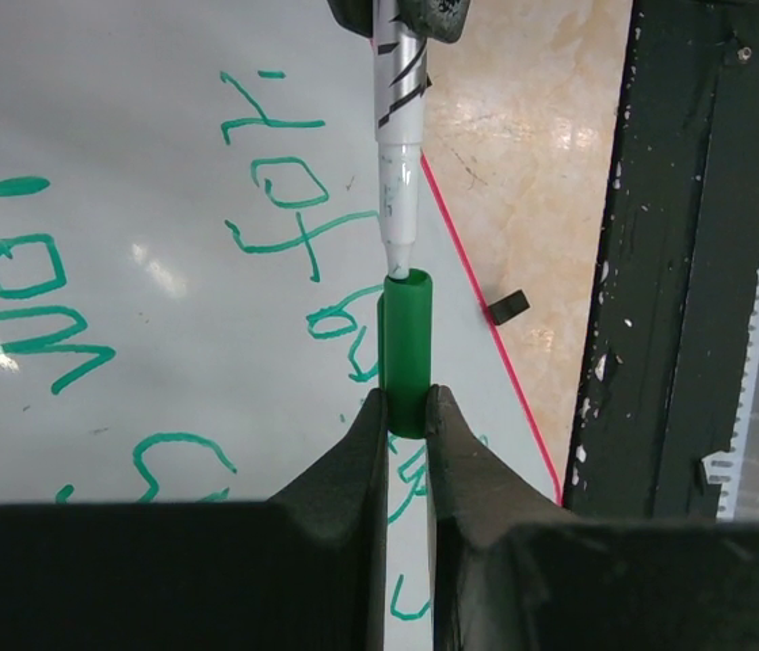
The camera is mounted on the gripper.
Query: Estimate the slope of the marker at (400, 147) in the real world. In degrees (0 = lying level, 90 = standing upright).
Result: 24 degrees
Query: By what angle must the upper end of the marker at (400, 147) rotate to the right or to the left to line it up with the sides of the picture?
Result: 0 degrees
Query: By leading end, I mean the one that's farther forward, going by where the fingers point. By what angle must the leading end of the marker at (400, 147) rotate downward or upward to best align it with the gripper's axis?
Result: turn it 69 degrees downward
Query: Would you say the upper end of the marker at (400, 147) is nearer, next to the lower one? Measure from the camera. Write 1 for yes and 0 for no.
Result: 1
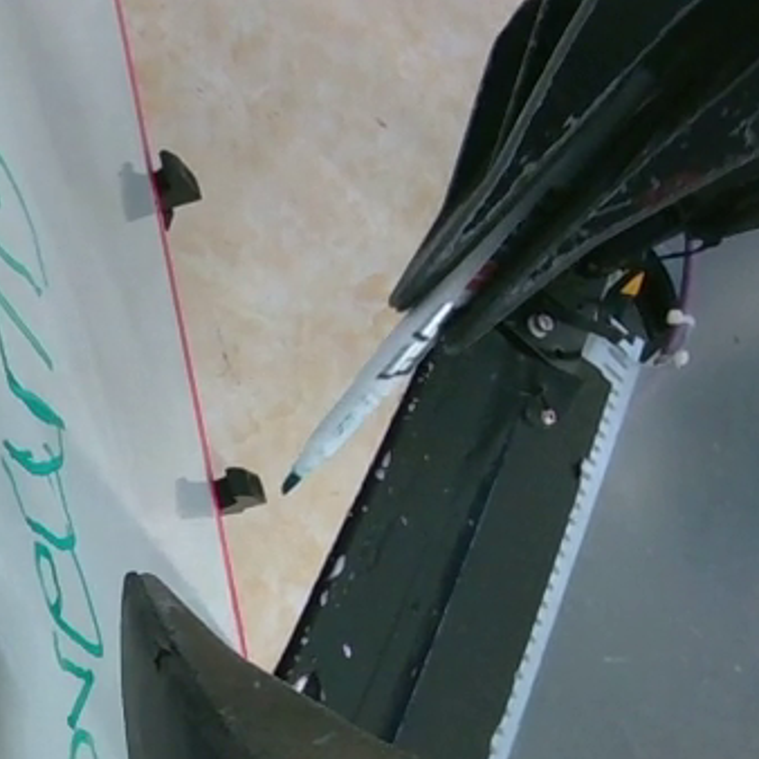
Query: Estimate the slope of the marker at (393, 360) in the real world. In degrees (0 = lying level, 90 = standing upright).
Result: 52 degrees
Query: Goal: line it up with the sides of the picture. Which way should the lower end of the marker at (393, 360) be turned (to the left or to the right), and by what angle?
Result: turn it 40 degrees to the right
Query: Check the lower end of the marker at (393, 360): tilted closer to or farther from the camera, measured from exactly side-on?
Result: farther from the camera
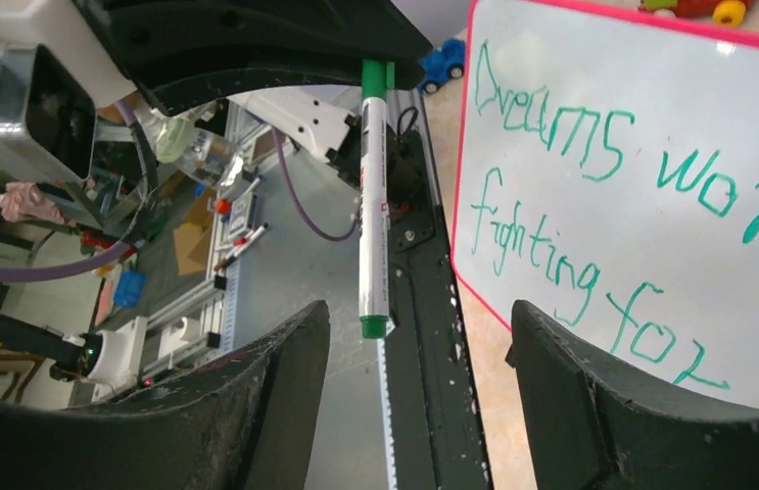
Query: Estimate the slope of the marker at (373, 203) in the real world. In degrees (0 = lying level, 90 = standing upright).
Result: 6 degrees
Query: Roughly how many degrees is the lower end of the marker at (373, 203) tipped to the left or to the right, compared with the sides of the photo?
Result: 0 degrees
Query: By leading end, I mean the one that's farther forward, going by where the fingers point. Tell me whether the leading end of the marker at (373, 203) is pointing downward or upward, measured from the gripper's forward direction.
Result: upward
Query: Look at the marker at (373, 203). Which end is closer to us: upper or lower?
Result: the lower end
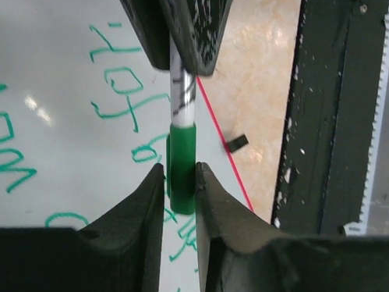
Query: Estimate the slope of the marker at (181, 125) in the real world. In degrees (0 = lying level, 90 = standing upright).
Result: 14 degrees
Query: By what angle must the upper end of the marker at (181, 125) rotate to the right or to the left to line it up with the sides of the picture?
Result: turn it 1 degree to the right
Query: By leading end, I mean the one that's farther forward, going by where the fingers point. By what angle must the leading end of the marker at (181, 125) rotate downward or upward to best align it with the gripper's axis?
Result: turn it 57 degrees downward
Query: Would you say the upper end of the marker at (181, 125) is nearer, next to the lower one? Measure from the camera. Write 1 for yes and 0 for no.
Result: 1
